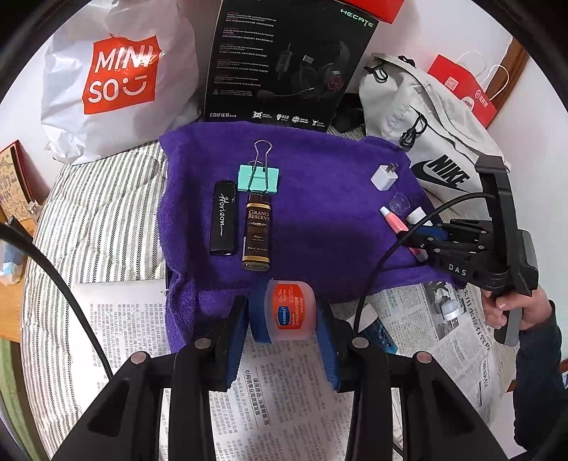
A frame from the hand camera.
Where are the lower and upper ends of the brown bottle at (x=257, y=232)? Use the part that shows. (x=257, y=271) and (x=258, y=193)
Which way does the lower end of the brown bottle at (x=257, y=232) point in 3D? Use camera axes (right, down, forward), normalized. [0.05, 0.84, -0.55]
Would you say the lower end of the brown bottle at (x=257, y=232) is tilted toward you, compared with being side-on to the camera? yes
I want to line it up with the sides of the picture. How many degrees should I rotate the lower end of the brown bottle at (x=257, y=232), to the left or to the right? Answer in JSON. {"turn": "right", "degrees": 1}
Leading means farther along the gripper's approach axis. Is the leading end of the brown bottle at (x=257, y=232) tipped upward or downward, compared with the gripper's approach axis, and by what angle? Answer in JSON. {"direction": "up", "degrees": 46}
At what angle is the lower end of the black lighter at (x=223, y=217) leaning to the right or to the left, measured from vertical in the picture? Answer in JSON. {"direction": "left", "degrees": 3}
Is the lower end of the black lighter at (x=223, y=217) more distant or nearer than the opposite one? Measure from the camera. nearer
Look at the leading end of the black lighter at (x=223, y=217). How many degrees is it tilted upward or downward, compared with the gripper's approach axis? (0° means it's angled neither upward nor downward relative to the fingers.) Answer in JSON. {"direction": "up", "degrees": 48}
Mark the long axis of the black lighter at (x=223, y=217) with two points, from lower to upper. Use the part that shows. (x=222, y=255) and (x=226, y=180)
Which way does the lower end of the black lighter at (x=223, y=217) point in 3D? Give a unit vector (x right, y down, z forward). [0.11, 0.85, -0.51]
